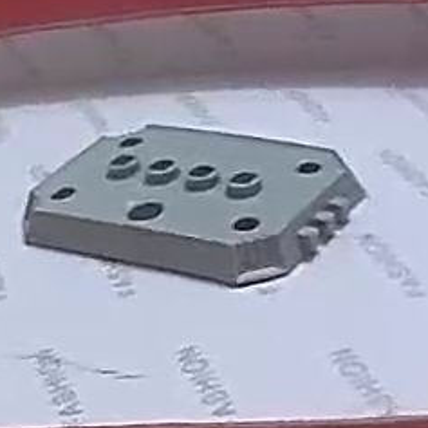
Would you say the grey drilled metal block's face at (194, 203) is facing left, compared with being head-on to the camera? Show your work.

Normal (right, down, forward): x=-0.17, y=-0.85, z=-0.50
Result: Yes.

